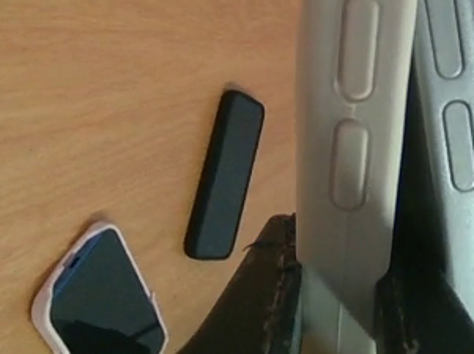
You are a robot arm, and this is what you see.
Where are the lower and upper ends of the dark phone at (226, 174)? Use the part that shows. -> (204, 260) and (247, 93)
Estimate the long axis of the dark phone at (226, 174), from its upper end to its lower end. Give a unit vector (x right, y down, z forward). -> x=-0.24, y=0.97, z=-0.05
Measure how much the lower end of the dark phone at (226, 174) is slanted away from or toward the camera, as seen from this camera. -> 3 deg toward.
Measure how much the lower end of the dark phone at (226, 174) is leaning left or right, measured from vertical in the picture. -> 15 deg left.
